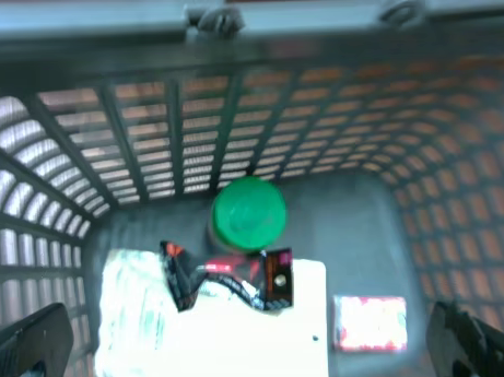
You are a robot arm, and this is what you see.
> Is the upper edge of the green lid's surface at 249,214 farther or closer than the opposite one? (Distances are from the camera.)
Farther
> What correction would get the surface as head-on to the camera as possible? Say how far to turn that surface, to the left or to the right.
Turn it left by 10°
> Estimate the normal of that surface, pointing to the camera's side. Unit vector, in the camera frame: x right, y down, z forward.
[0.17, -0.27, -0.95]
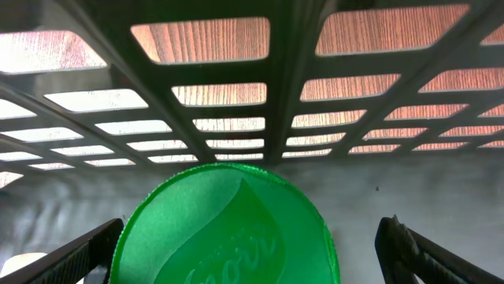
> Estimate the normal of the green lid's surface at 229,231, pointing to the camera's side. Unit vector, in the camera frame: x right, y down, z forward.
[0.01, -0.25, -0.97]
